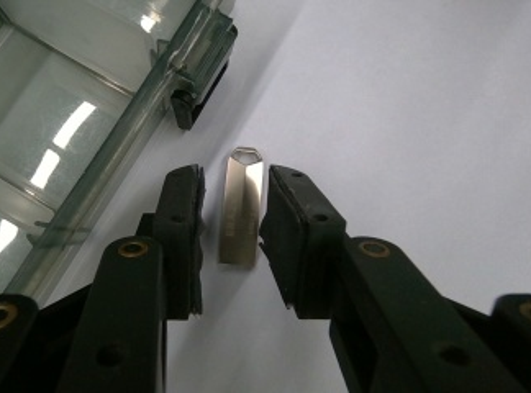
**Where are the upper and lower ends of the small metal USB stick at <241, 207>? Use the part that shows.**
<247, 147> and <235, 267>

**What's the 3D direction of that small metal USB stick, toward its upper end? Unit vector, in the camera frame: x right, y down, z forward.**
x=0.09, y=-0.99, z=0.11

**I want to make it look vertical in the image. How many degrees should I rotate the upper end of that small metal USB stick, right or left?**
Turn it 6 degrees left.

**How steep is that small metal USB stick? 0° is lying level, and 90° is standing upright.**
3 degrees.

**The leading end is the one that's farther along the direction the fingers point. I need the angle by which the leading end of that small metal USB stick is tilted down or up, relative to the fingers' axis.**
66 degrees up.

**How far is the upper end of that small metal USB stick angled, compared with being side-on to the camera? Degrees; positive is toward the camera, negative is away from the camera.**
-4

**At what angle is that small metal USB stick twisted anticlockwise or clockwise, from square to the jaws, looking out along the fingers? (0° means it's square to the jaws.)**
7 degrees clockwise.

